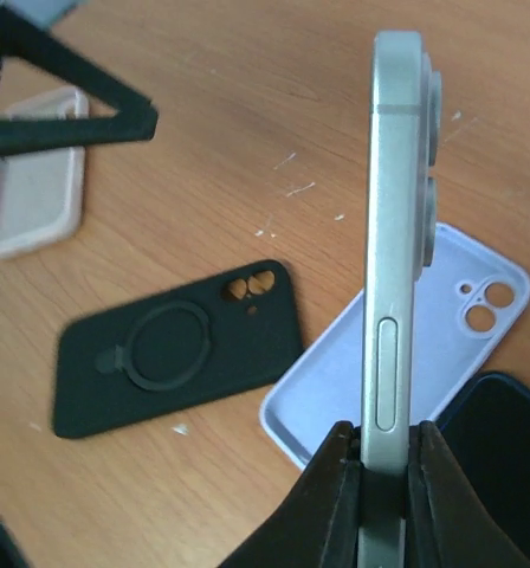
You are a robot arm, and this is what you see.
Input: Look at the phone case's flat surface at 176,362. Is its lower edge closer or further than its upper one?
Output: Closer.
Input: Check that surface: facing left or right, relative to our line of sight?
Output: Left.
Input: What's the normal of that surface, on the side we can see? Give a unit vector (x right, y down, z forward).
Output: (-0.36, -0.42, -0.83)
